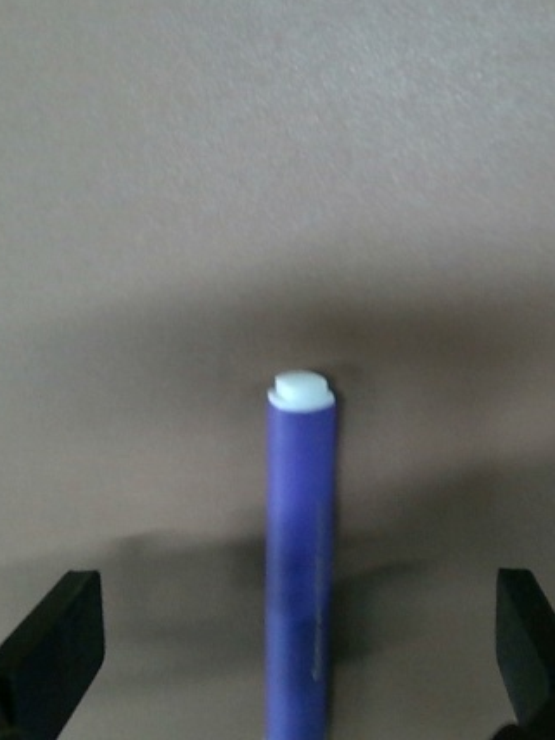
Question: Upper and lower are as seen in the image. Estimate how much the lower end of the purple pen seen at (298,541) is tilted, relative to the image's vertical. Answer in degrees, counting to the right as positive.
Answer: -1

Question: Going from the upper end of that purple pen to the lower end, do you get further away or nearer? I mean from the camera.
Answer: further away

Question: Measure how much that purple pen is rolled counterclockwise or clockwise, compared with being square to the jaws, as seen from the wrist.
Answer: 3° CW

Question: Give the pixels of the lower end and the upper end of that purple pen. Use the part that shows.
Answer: (295,739) and (300,370)

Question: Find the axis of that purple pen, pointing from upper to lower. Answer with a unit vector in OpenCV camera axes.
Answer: (-0.01, 0.98, 0.21)

